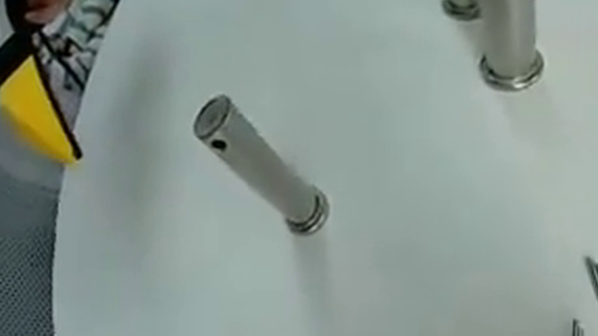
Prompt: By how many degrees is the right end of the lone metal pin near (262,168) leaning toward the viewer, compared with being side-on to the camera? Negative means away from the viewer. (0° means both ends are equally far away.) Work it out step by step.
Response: Ends: right (325,224); left (202,109)
Axis, left to right (right, down, forward): (0.47, 0.46, 0.75)
Result: -47

